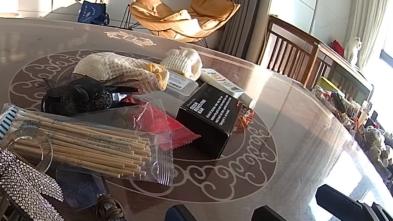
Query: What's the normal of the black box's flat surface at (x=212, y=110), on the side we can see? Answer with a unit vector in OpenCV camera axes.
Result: x=0.37, y=-0.83, z=-0.42
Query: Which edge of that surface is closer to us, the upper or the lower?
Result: lower
